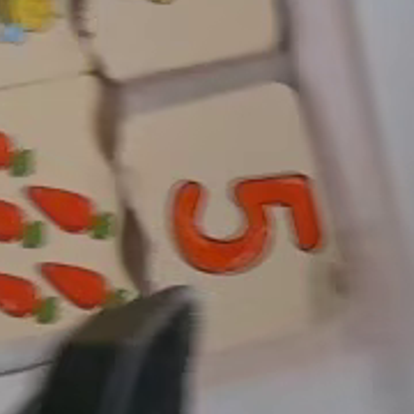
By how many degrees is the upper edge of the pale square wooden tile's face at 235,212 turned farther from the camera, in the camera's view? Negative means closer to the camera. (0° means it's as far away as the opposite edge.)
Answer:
-1
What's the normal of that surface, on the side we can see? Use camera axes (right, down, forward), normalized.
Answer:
(-0.01, 0.01, -1.00)
